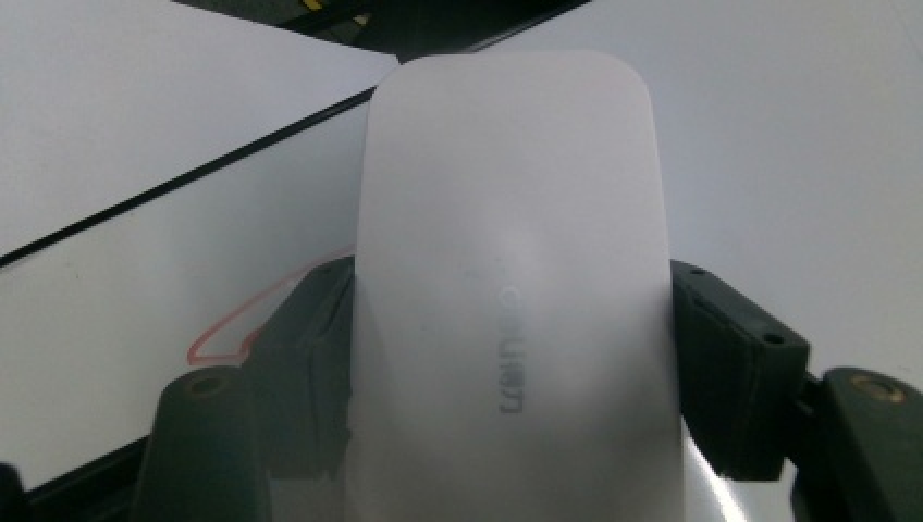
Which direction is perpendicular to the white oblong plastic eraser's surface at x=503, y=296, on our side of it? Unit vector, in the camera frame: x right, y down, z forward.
[-0.07, -0.20, -0.98]

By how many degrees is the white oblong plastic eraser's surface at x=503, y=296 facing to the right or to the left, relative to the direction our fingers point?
5° left.

